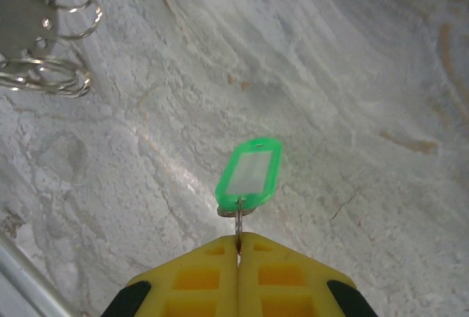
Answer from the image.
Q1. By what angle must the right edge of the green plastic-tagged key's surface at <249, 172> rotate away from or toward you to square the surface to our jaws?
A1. Turn it 13° away from me

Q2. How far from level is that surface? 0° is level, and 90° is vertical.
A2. 67°

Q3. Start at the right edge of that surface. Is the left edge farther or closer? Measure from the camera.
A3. Farther

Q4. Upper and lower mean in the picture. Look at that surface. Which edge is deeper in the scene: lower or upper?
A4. The upper edge

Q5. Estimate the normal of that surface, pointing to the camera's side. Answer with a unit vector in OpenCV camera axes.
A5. x=-0.24, y=-0.85, z=-0.46

